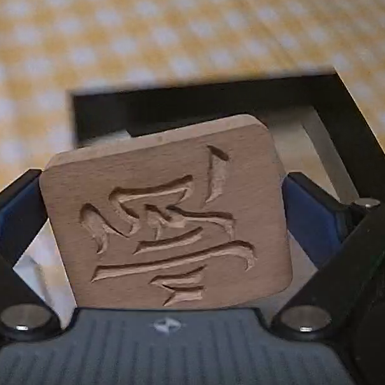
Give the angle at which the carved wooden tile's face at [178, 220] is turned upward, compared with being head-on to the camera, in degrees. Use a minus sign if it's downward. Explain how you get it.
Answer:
Normal (right, down, forward): (0.07, 0.25, -0.97)
Result: -18
